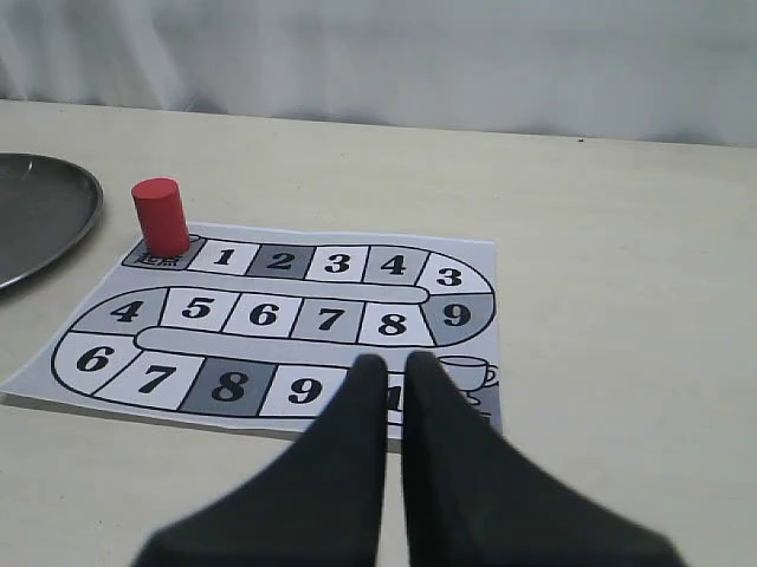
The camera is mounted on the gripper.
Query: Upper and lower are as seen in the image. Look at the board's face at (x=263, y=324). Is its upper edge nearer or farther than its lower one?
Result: Farther.
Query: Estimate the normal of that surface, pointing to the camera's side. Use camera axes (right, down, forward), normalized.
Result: [0.02, -0.80, -0.61]
